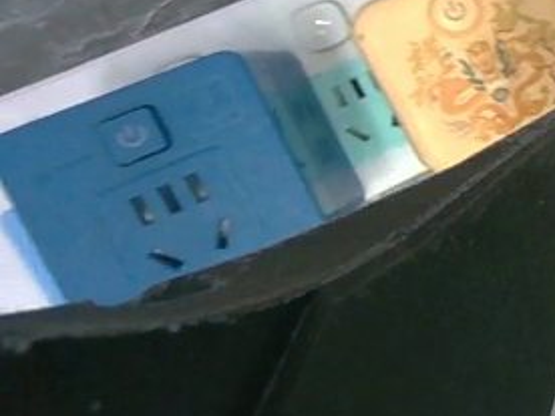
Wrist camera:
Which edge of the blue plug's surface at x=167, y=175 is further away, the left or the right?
the left edge
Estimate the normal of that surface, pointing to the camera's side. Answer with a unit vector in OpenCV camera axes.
x=-0.23, y=0.12, z=-0.96
